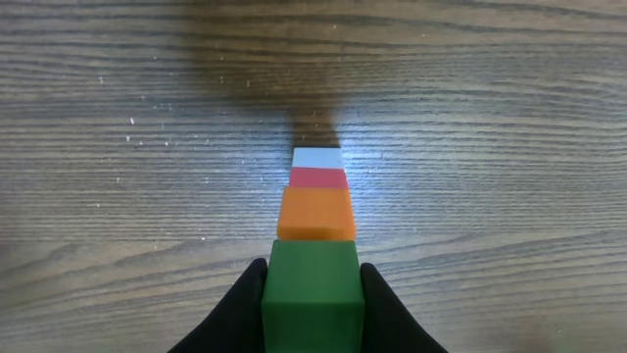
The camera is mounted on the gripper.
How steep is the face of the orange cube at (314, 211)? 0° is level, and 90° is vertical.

84 degrees

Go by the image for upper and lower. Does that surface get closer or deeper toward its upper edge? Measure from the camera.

Deeper

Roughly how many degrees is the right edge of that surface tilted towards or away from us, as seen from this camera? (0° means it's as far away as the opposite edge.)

Away from us by 4 degrees

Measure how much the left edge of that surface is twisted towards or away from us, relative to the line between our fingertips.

Towards us by 1 degree

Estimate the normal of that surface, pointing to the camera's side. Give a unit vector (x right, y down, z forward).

x=0.04, y=-0.84, z=-0.53

